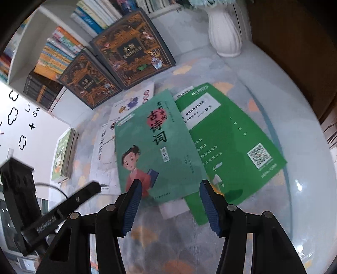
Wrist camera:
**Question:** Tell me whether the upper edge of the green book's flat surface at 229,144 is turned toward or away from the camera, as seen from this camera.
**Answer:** away from the camera

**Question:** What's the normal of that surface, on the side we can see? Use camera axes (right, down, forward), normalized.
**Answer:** [-0.46, -0.44, -0.77]

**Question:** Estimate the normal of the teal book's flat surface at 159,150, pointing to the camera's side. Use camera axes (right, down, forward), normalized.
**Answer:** [-0.45, -0.43, -0.79]

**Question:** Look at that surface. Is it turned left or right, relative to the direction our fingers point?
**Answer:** left

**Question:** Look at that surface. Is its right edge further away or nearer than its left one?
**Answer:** nearer

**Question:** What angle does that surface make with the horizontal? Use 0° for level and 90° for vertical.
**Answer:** 0°

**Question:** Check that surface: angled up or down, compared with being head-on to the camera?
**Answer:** up

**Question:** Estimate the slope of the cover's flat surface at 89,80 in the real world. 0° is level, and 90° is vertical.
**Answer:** 87°

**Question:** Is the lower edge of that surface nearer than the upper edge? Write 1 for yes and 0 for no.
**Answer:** 0

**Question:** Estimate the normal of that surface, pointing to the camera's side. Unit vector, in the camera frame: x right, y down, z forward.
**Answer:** [0.00, 0.85, -0.52]

